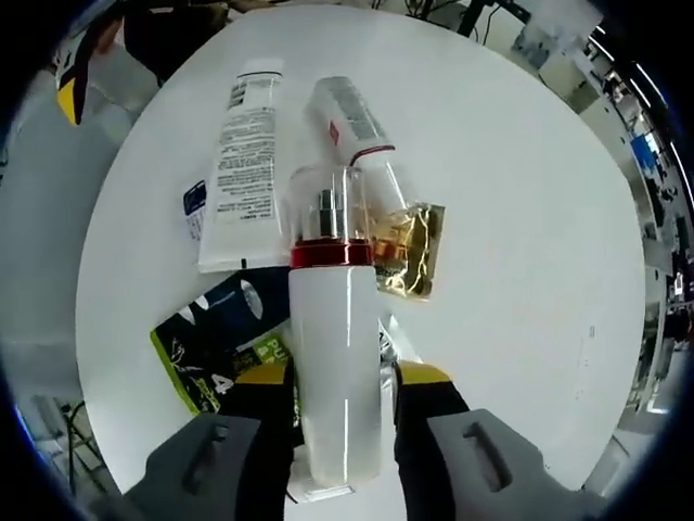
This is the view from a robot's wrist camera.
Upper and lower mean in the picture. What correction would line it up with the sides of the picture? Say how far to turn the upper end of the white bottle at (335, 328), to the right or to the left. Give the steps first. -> Ends: upper (329, 166); lower (346, 485)
Result: turn it right by 3°
